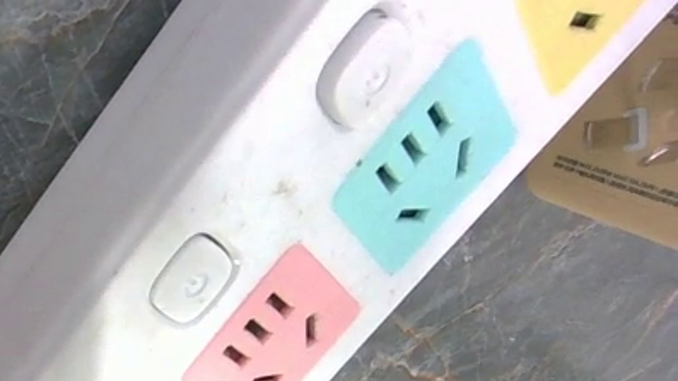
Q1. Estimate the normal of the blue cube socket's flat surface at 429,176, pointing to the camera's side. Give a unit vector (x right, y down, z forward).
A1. (0.68, 0.42, -0.61)

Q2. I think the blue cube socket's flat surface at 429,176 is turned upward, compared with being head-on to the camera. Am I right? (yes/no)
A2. No

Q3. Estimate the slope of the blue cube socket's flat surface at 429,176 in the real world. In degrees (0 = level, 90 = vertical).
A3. 3°

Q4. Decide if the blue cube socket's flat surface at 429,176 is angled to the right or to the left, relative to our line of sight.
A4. Right

